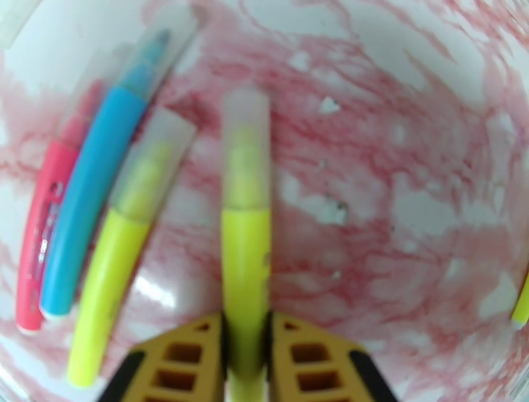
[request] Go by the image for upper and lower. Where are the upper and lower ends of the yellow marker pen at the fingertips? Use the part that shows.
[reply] <249, 87> and <245, 401>
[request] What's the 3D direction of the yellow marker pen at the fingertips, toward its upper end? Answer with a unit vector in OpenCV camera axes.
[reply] [0.01, -1.00, 0.00]
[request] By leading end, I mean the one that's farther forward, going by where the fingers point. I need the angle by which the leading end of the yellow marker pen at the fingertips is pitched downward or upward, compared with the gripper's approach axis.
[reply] up by 61 degrees
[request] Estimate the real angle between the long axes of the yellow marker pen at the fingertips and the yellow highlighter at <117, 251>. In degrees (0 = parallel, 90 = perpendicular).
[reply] 26 degrees
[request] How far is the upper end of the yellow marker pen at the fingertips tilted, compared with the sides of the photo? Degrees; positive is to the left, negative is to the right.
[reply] -1
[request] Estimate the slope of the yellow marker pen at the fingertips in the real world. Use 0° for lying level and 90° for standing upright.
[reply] 4 degrees
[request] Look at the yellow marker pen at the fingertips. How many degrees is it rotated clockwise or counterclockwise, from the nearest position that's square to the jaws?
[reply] CW by 1 degree
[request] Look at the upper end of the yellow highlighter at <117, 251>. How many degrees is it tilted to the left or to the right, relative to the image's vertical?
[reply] right by 20 degrees
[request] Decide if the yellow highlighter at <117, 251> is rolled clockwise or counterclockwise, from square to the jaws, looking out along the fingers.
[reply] CW
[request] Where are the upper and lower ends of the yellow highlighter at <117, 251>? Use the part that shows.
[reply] <179, 115> and <79, 387>
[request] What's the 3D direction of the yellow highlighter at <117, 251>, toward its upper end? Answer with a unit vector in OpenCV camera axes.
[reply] [0.44, -0.90, 0.00]
